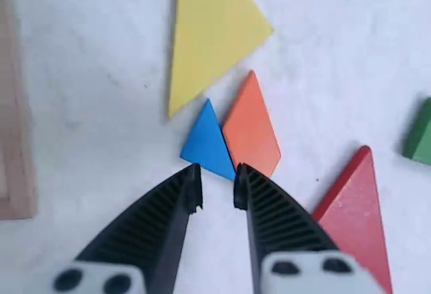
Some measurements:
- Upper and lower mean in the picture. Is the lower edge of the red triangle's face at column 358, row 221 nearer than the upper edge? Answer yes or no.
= no
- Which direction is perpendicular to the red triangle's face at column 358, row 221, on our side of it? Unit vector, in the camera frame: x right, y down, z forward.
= x=0.00, y=0.19, z=-0.98
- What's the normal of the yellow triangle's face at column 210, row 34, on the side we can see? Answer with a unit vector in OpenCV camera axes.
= x=-0.02, y=0.19, z=-0.98
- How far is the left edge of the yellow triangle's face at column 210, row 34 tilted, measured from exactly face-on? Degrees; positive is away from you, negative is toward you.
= 2
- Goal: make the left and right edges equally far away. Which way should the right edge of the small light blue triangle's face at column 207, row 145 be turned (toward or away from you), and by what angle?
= turn it 5 deg away from me
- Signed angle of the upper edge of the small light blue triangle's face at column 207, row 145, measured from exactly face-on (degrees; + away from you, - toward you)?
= -11
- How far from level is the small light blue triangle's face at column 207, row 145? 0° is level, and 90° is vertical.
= 1 deg
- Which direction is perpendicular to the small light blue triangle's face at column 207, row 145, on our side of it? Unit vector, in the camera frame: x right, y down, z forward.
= x=-0.06, y=0.19, z=-0.98
